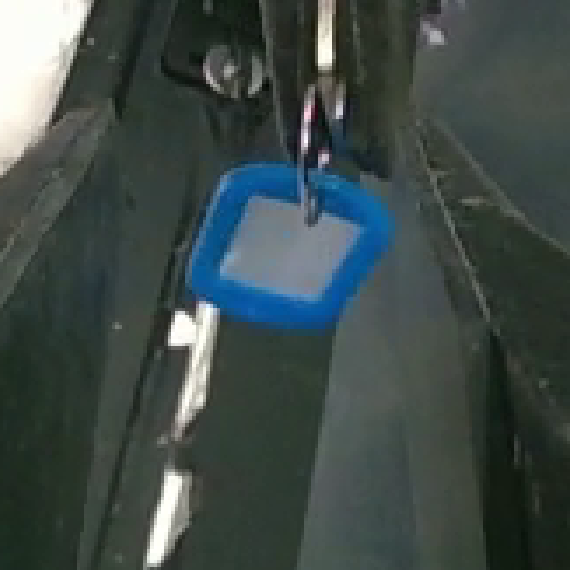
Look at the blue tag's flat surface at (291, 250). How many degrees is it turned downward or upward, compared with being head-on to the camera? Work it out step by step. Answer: Normal (right, down, forward): [-0.13, 0.70, -0.70]
Result: downward by 44°
